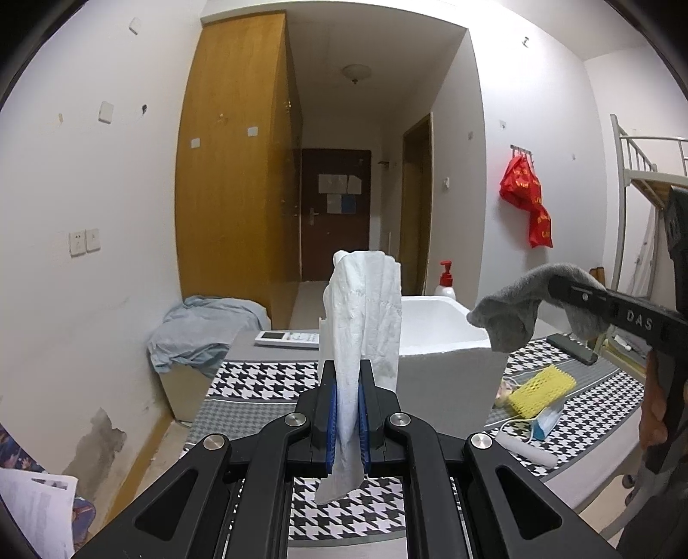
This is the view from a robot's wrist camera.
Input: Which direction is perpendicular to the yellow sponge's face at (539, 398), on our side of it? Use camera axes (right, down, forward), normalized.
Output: [-0.41, -0.90, -0.15]
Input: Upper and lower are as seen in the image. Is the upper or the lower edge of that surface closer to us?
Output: The lower edge.
